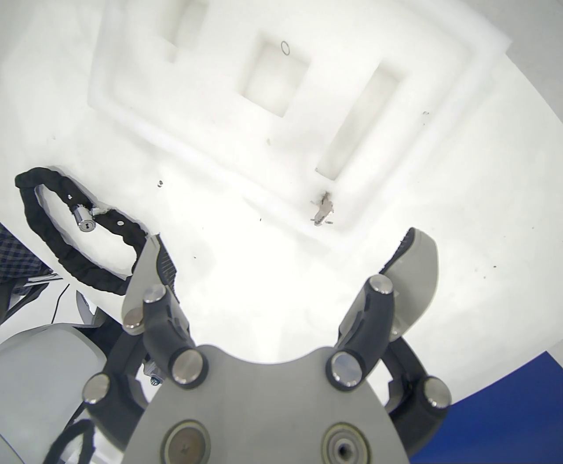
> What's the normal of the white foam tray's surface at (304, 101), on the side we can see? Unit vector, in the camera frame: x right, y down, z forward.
[-0.16, 0.37, -0.91]
